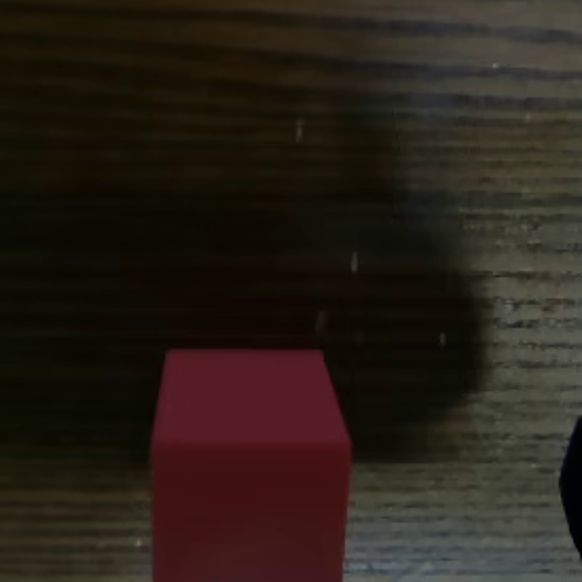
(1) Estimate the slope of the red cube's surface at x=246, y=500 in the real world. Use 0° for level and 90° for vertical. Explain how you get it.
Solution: Normal (right, down, forward): [0.09, 0.24, -0.97]
Up: [0.09, 0.33, -0.94]
Result: 5 degrees.
